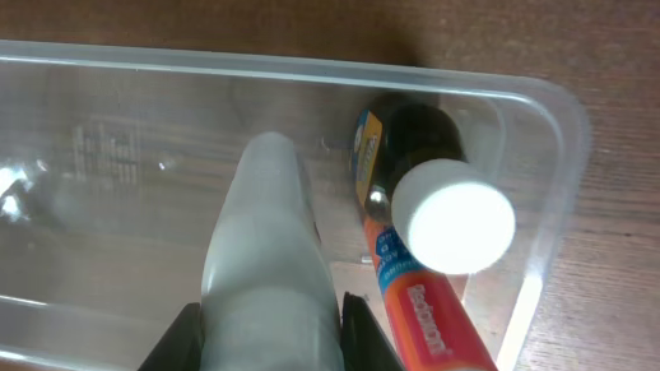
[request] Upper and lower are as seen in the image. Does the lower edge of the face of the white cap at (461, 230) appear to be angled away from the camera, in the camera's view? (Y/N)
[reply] Y
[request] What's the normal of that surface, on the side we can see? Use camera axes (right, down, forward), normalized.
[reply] x=0.04, y=0.32, z=-0.95
